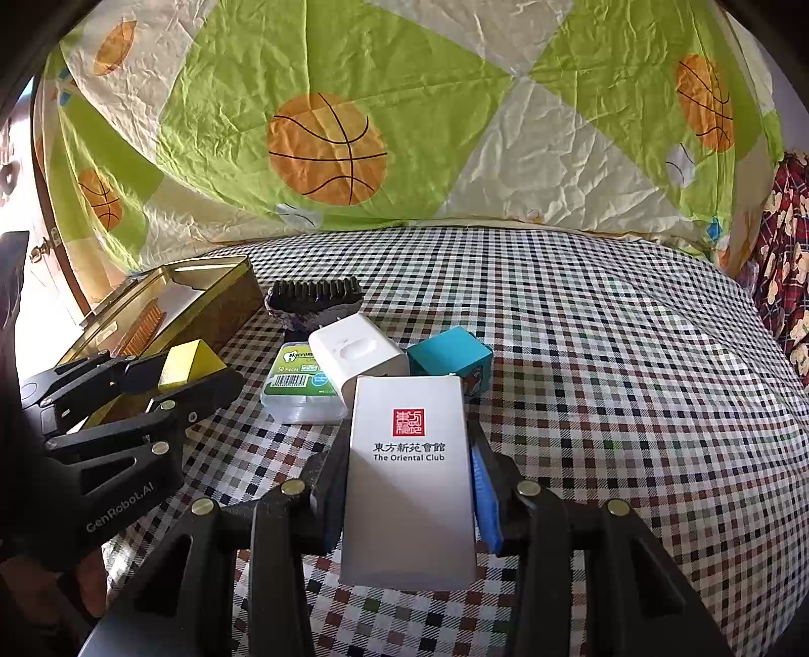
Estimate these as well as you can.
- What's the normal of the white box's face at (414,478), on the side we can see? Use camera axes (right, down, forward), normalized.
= [-0.05, -0.72, -0.70]
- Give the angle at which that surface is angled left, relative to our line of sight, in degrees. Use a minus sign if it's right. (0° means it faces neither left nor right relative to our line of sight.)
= 1
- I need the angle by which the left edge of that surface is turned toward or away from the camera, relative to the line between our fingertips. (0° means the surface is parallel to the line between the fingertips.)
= 2 degrees away from the camera.
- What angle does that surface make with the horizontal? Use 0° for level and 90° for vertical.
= 7 degrees.
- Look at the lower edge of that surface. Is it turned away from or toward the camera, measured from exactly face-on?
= Toward the camera.
